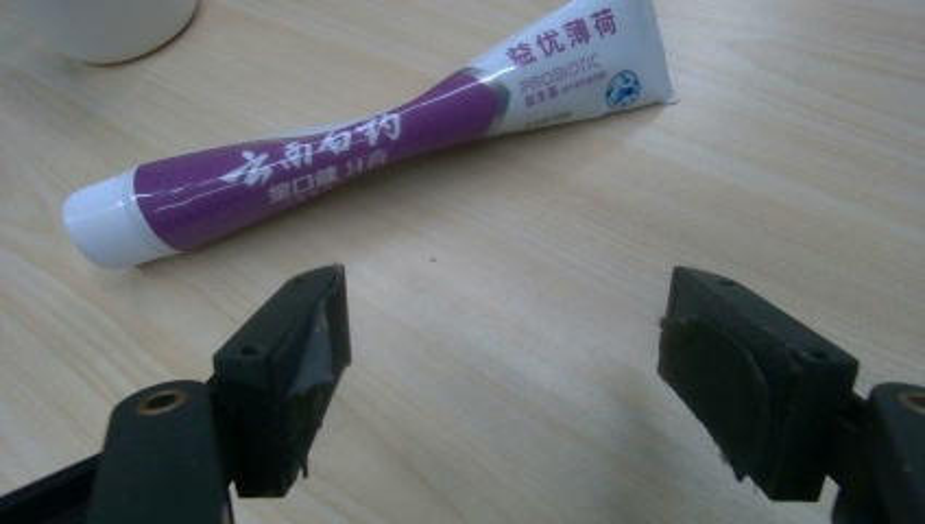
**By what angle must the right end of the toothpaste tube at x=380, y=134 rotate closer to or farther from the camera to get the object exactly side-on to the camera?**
Turn it 1 degree closer to the camera

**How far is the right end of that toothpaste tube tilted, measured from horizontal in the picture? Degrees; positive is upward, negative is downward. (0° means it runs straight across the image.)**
20

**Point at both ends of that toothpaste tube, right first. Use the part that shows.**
x=662, y=33 and x=77, y=246

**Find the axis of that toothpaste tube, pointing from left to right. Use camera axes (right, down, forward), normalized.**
(0.93, -0.36, 0.08)

